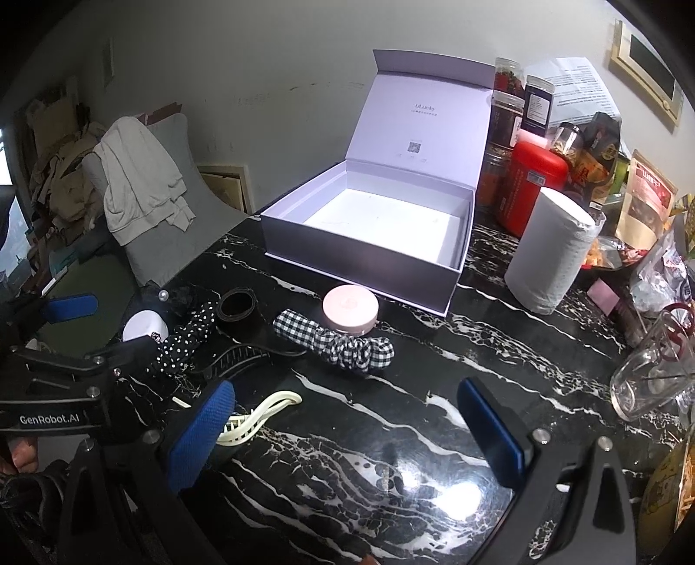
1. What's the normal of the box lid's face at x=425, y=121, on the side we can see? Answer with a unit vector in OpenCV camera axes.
x=-0.33, y=0.00, z=-0.94
